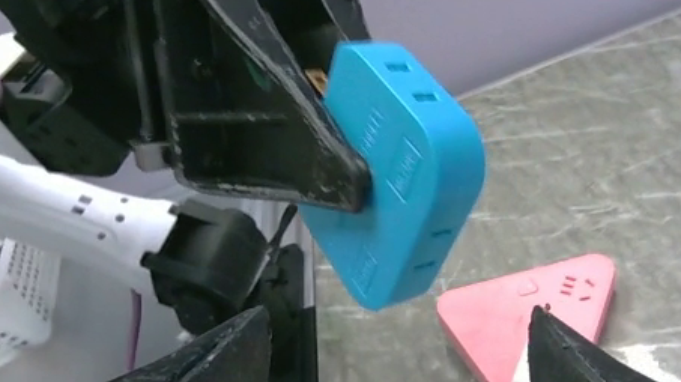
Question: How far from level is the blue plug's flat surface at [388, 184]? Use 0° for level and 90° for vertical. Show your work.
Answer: Normal (right, down, forward): [-0.84, 0.14, -0.53]
Up: [-0.43, -0.66, -0.62]
Result: 54 degrees

